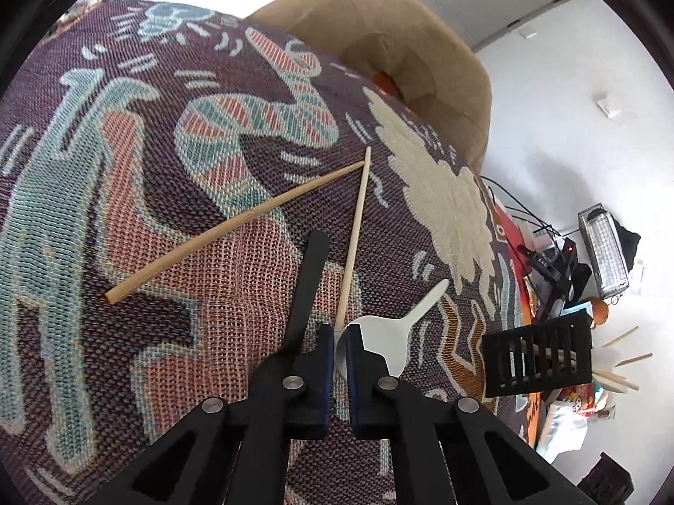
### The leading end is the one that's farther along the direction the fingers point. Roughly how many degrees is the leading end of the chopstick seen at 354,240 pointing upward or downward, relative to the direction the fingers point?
Upward by 46 degrees.

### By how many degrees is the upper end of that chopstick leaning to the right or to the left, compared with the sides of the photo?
To the right by 10 degrees.

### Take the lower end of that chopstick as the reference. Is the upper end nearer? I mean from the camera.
No.

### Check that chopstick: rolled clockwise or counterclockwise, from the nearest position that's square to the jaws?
Clockwise.

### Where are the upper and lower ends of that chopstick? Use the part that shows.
369,147 and 337,333

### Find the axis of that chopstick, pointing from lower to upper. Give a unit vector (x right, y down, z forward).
(0.18, -0.84, 0.52)

